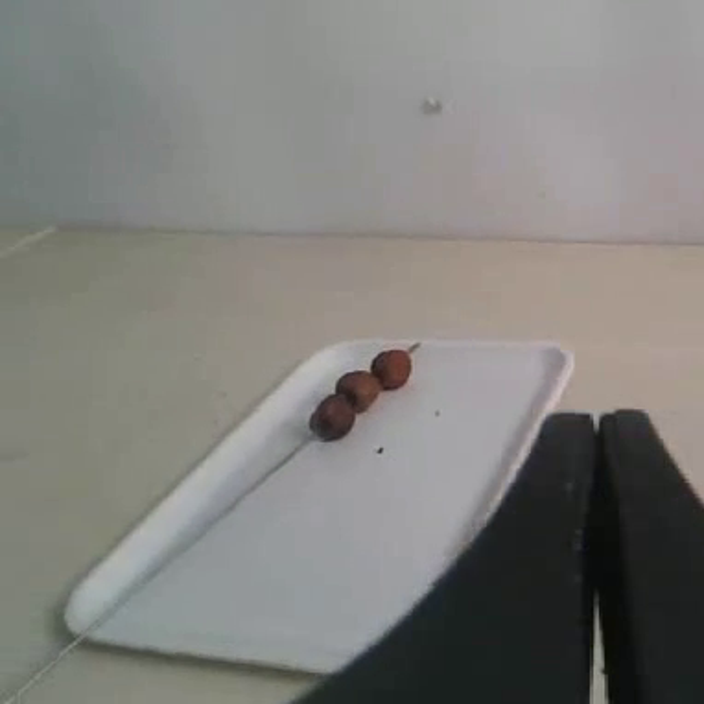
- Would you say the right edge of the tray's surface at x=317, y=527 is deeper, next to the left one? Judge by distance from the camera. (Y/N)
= N
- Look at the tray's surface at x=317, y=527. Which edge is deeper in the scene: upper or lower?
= upper
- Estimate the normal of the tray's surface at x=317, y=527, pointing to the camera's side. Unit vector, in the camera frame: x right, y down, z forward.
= x=-0.21, y=-0.86, z=-0.46
